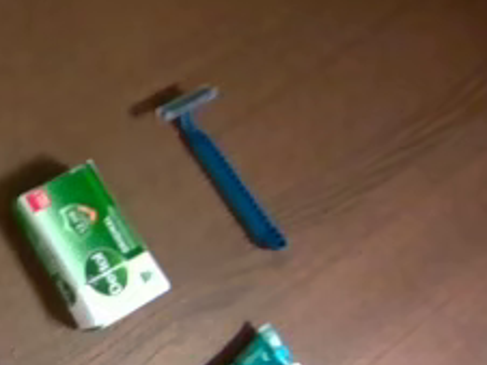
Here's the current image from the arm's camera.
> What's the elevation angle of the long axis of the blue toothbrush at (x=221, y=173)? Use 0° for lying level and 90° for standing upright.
1 degree
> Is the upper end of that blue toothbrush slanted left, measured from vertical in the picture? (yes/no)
yes
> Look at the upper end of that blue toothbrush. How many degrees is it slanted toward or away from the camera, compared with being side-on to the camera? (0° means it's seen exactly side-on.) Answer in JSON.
{"direction": "none", "degrees": 0}
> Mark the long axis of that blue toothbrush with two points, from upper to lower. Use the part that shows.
(x=170, y=101) and (x=276, y=250)
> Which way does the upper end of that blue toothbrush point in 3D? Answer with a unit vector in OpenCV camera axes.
(-0.52, -0.85, -0.03)
